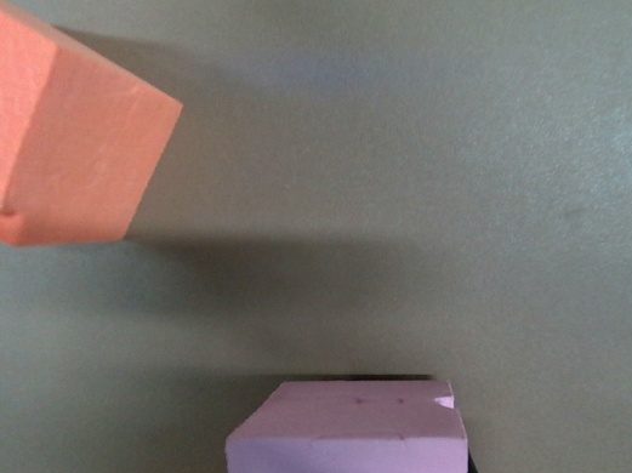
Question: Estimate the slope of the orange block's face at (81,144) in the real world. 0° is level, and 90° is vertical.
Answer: 88°.

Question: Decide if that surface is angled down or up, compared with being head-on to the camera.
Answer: Down.

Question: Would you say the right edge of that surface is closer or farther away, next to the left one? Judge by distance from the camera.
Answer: Farther away.

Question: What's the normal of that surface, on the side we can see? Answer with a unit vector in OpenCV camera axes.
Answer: x=0.86, y=0.49, z=-0.15

